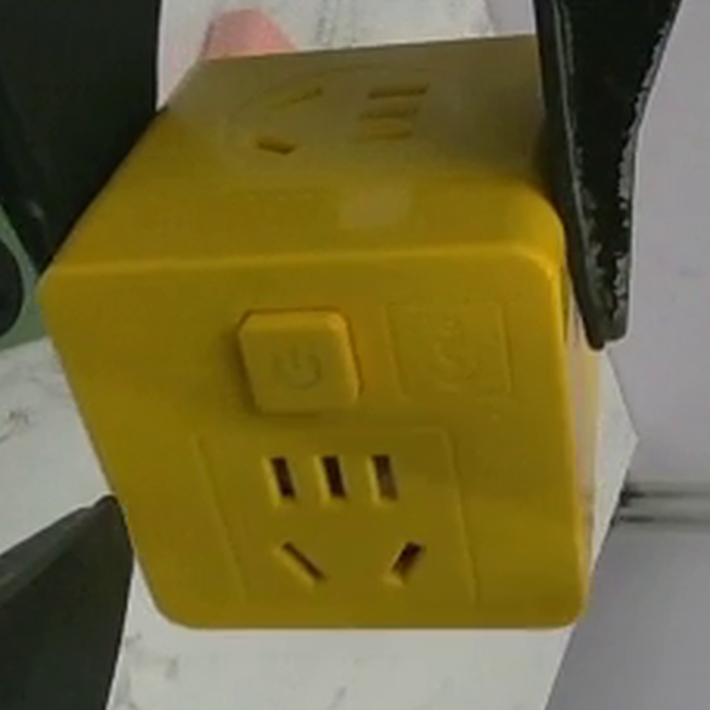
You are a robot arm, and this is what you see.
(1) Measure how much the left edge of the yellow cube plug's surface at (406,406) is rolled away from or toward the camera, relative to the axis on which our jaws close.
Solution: away from the camera by 6 degrees
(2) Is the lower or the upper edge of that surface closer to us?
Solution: the upper edge
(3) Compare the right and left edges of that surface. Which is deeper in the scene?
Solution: the left edge
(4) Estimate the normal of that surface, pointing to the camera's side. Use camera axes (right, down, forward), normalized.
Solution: (-0.18, 0.56, -0.81)
